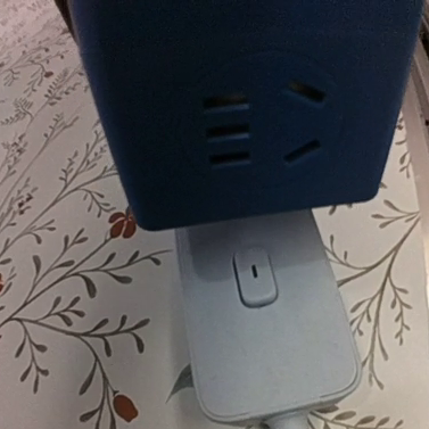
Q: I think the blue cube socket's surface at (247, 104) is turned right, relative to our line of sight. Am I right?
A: yes
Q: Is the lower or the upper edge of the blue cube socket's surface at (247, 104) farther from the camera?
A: lower
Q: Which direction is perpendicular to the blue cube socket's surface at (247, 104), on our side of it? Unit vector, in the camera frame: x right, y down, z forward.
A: x=0.10, y=0.72, z=-0.69
